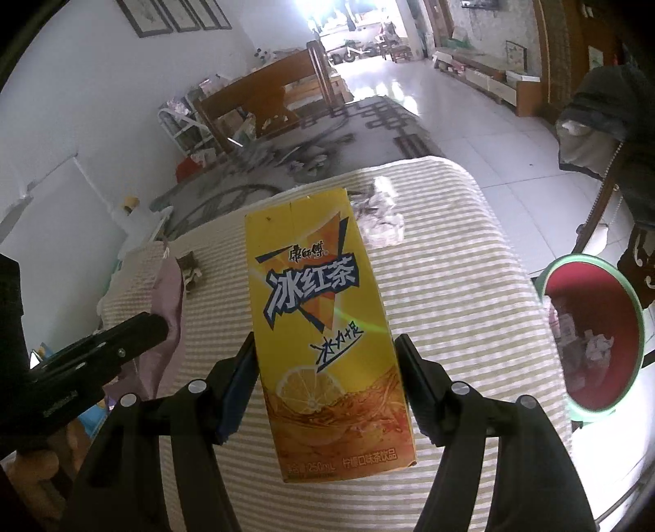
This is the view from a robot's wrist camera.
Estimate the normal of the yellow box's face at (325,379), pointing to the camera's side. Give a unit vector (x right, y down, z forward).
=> [-0.15, -0.42, -0.89]
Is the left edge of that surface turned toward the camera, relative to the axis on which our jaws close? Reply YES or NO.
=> NO
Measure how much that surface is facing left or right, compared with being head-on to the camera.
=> 9° left
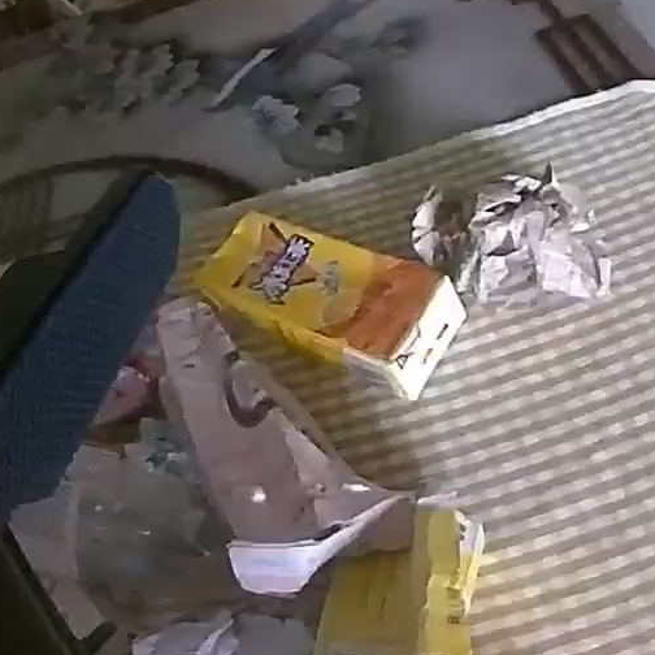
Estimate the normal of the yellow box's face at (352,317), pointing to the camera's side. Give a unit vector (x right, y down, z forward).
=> [-0.36, -0.57, -0.74]
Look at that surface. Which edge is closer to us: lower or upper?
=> lower
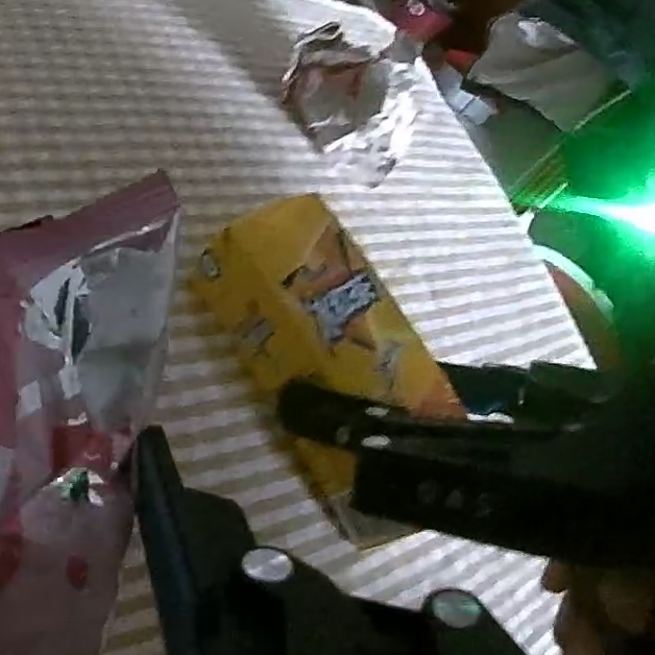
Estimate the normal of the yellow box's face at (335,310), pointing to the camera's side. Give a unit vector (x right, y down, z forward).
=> [0.56, -0.45, -0.69]
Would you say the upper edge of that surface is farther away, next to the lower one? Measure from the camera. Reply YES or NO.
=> YES
